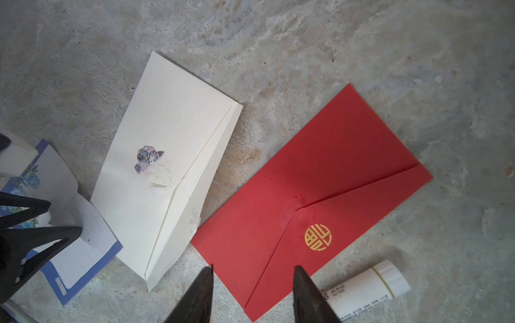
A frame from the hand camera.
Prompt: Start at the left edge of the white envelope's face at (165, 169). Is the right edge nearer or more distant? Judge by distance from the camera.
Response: Nearer.

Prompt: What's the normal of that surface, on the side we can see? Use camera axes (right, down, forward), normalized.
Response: x=-0.11, y=-0.02, z=-0.99

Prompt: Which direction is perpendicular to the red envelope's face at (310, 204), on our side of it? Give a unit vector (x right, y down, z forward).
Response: x=-0.12, y=-0.03, z=-0.99

